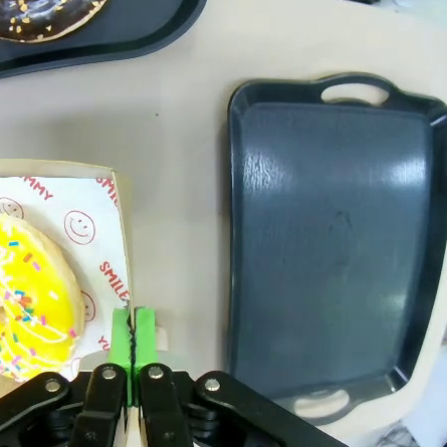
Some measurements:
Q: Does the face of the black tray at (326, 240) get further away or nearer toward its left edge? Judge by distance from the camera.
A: Nearer
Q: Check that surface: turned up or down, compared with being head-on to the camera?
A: Down
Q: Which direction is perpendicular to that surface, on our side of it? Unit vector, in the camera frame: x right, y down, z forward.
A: (0.23, 0.24, -0.94)
